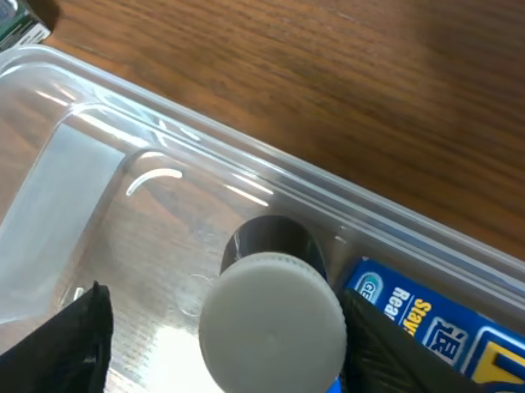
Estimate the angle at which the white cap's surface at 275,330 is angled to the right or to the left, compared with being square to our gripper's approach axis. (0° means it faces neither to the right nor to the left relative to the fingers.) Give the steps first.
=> Normal (right, down, forward): x=-0.10, y=-0.04, z=-0.99
Fingers: x=-0.08, y=-0.46, z=0.88
Result: 13° to the left
